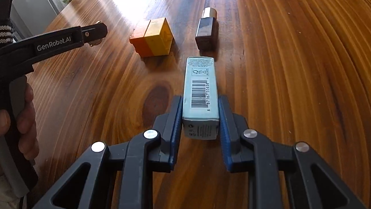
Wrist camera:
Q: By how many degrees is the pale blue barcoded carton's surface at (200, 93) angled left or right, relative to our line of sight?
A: 5 degrees left
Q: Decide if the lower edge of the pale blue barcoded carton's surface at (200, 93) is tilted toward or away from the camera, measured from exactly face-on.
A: toward
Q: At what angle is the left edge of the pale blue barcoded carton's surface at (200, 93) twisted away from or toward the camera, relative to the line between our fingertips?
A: 4 degrees away
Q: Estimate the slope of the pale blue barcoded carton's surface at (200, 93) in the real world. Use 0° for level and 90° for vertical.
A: 13 degrees
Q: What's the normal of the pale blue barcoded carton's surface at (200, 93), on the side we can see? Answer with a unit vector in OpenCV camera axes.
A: [-0.12, -0.60, -0.79]
